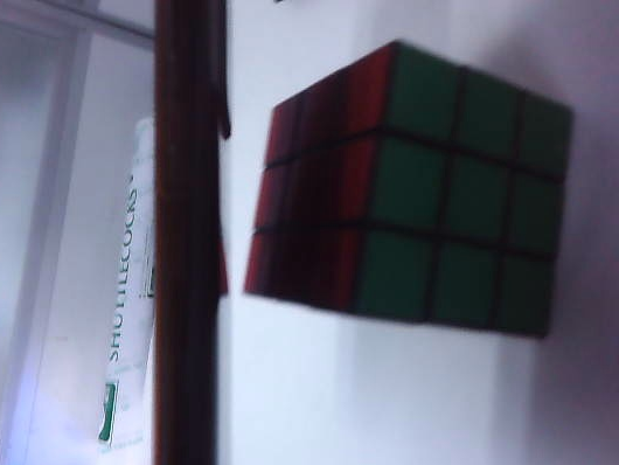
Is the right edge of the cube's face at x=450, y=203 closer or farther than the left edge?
farther
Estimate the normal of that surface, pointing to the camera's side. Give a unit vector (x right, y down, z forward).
(0.52, -0.02, -0.85)
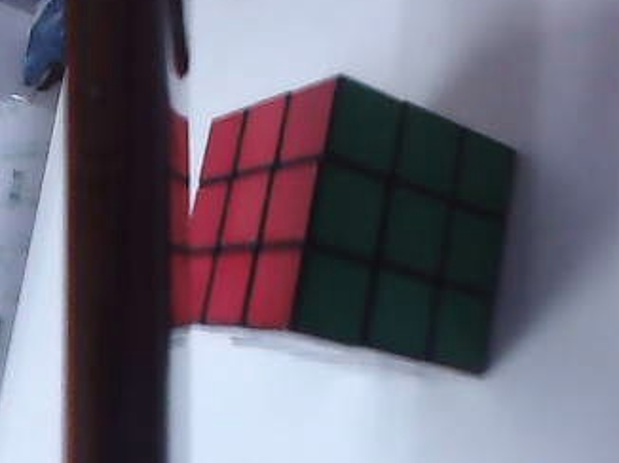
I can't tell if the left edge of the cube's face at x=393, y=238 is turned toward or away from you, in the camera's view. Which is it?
toward
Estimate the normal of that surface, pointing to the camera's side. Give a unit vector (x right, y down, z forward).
(0.60, -0.05, -0.80)
